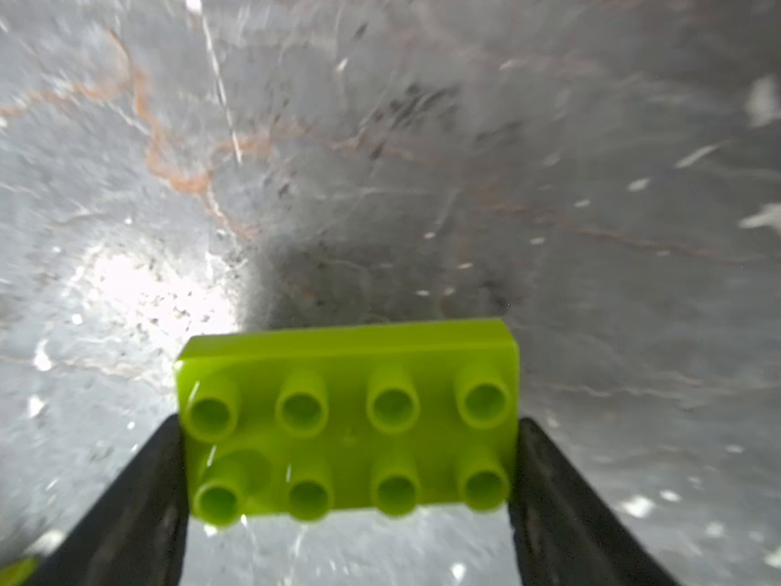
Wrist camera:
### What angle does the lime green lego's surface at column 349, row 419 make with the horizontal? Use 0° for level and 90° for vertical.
5 deg

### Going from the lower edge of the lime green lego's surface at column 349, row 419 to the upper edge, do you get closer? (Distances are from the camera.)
yes

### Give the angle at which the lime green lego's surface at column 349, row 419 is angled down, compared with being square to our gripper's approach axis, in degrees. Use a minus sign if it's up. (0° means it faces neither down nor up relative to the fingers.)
-23

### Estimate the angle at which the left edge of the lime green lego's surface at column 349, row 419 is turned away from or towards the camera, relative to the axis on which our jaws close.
away by 2 deg

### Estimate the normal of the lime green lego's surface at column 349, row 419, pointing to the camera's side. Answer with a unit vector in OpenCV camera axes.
[0.05, 0.29, -0.96]

